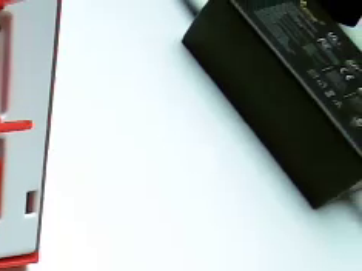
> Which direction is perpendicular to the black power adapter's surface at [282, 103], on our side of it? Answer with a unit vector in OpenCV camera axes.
(-0.62, 0.20, -0.76)
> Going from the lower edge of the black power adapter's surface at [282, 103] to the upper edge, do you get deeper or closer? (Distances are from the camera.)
closer
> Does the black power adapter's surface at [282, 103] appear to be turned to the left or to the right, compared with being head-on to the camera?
left
